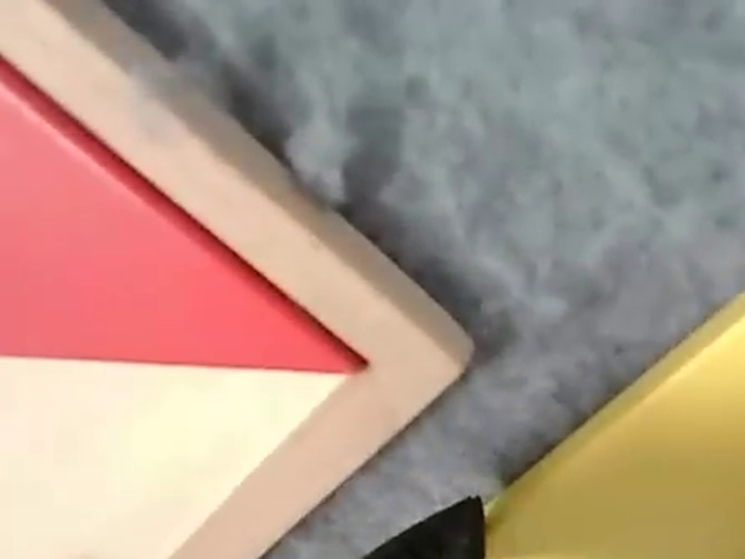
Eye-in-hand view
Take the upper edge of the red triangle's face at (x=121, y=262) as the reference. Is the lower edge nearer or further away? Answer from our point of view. Further away.
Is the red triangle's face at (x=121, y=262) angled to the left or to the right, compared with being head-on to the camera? Left.
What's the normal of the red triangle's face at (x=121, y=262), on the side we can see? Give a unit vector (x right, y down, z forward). (-0.30, 0.40, -0.87)
